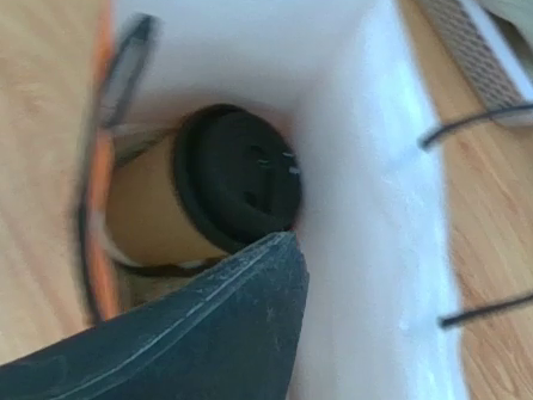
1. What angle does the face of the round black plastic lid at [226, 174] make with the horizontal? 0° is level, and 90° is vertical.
26 deg.
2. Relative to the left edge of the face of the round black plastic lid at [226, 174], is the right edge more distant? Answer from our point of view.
Yes.
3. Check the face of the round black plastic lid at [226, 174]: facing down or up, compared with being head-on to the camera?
Up.
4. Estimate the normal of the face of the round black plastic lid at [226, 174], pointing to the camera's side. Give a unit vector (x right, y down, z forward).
(0.62, -0.31, -0.72)
